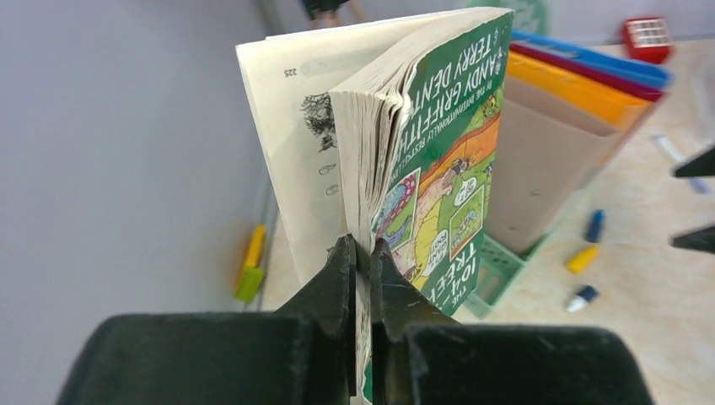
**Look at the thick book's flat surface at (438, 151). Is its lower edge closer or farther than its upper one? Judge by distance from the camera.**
farther

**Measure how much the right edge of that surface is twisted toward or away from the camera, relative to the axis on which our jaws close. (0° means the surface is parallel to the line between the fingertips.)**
away by 48 deg

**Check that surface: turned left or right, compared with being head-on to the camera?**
right

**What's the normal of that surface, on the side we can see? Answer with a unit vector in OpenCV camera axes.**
x=0.74, y=0.32, z=-0.59

